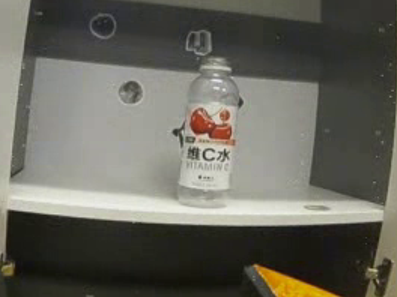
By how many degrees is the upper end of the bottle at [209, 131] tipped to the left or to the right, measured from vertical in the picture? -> 6° right
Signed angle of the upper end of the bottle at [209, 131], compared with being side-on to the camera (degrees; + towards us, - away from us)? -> 5
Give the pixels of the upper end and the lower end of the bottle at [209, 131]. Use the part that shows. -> [216, 57] and [200, 206]
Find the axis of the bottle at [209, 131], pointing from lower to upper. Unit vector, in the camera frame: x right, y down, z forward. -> x=0.09, y=-0.99, z=-0.13
